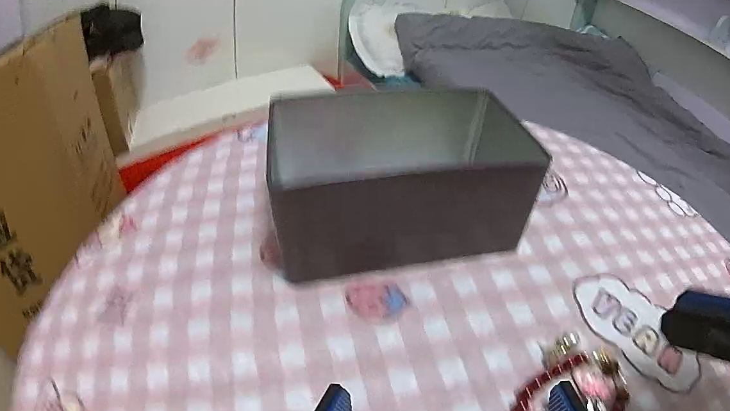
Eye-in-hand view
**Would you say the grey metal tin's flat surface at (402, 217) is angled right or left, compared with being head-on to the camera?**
right

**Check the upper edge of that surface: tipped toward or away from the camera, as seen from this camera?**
toward the camera

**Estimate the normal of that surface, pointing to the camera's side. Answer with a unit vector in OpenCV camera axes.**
(0.20, 0.63, -0.75)

